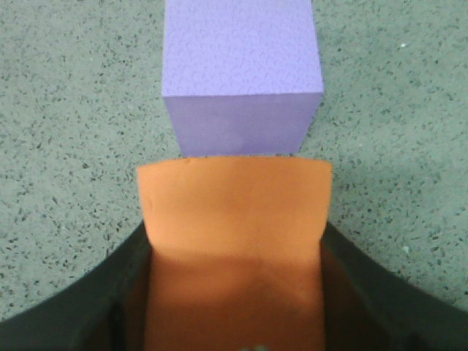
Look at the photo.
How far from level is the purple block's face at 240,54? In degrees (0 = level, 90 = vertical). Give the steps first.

Normal (right, down, forward): x=-0.01, y=-0.34, z=-0.94
Up: x=-0.01, y=-0.34, z=-0.94
Result: 1°

